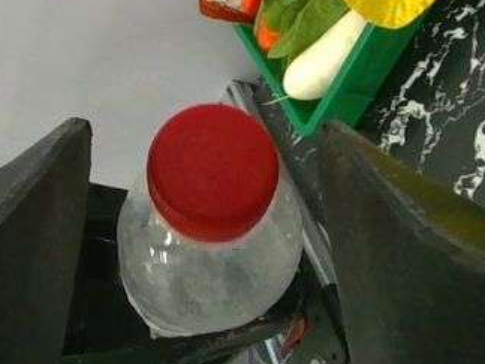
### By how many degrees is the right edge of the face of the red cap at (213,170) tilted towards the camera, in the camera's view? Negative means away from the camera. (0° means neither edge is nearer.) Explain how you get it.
Normal (right, down, forward): x=0.04, y=-0.25, z=-0.97
Result: 0

